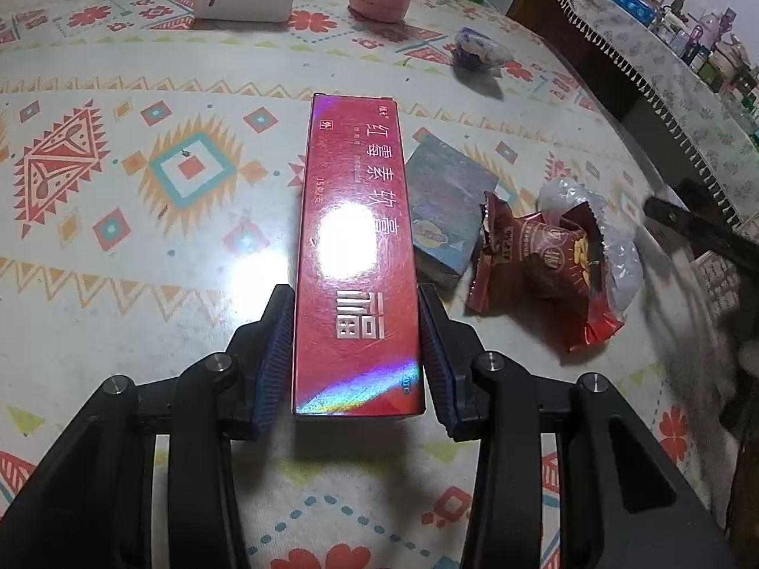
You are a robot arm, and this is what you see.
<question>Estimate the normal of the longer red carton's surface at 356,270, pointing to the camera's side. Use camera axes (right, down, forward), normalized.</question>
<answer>(0.17, -0.34, -0.93)</answer>
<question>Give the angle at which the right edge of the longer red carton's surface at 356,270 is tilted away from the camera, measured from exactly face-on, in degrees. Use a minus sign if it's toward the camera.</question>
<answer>7</answer>
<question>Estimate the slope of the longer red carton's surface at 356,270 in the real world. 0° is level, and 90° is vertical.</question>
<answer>9 degrees</answer>
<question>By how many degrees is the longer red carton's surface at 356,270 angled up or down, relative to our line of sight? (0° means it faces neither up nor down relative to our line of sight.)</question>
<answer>22 degrees up</answer>
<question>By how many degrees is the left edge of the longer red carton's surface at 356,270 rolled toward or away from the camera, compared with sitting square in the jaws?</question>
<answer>6 degrees toward the camera</answer>
